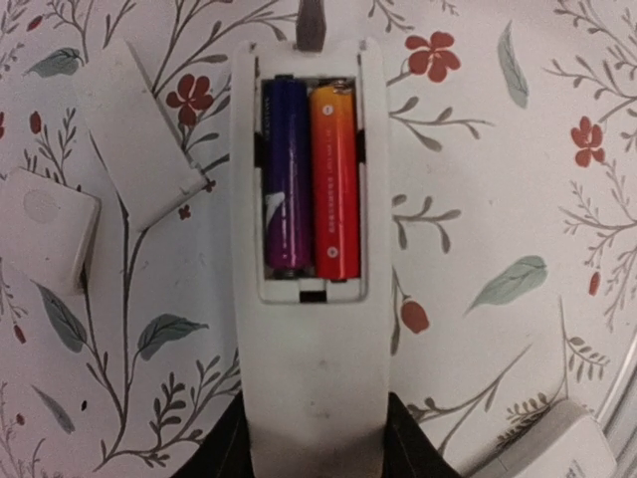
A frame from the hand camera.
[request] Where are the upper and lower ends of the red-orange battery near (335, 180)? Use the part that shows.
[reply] (330, 81) and (338, 280)
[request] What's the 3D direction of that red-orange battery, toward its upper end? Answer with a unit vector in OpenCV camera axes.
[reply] (-0.04, -1.00, -0.05)
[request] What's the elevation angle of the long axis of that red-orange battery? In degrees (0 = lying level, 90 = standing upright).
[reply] 1 deg.
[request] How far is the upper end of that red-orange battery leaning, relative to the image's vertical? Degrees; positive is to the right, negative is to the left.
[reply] -2
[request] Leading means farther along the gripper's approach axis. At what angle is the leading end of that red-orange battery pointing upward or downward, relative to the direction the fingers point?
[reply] Upward by 67 deg.
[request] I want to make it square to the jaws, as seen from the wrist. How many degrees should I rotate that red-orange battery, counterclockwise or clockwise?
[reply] Turn it clockwise by 2 deg.
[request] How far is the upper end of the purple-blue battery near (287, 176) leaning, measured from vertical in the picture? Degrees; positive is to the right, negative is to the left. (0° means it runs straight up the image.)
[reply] -1
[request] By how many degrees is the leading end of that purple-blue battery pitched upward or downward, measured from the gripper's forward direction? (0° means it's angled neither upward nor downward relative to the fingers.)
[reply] Upward by 67 deg.
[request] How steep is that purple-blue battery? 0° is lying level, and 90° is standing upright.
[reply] 1 deg.
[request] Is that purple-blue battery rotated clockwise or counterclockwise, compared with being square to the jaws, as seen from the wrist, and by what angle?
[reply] Counterclockwise by 2 deg.
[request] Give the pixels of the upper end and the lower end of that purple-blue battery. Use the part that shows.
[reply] (285, 78) and (290, 275)
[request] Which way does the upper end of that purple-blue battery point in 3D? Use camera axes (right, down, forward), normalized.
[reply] (-0.03, -1.00, -0.05)
